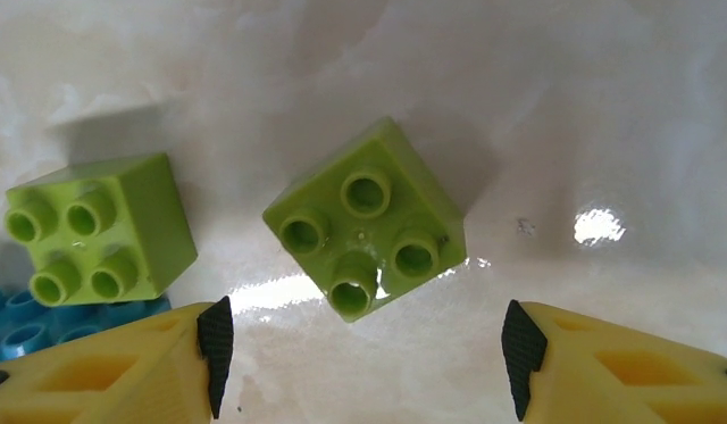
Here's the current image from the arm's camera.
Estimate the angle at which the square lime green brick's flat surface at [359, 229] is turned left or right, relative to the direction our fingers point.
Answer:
Left by 12 deg
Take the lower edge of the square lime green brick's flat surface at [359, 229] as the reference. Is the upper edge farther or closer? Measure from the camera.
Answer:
Closer
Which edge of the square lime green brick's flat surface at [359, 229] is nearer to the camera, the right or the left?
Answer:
Right
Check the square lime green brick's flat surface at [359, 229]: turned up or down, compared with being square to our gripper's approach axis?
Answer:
Up
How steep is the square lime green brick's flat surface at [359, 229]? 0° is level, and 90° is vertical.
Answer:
3 deg
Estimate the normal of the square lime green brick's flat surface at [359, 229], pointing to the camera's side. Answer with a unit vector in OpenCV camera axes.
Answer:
(-0.20, 0.37, -0.91)
